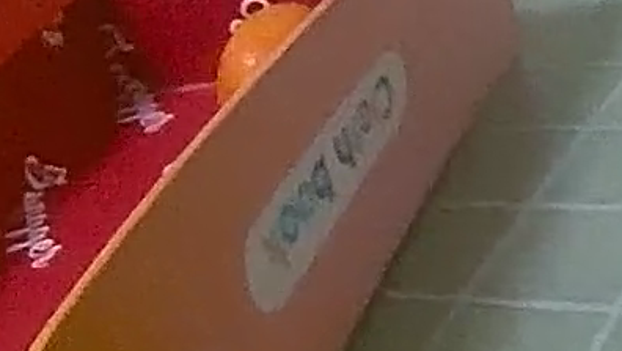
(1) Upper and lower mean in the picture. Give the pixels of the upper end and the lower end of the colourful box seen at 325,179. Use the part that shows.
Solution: 406,58 and 251,305
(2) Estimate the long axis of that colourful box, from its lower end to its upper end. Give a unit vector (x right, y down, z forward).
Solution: x=0.41, y=-0.56, z=0.72
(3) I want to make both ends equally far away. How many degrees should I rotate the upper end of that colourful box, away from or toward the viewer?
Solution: Turn it toward the viewer by 47 deg.
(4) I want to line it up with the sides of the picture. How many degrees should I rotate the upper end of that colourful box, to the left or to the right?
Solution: Turn it to the left by 32 deg.
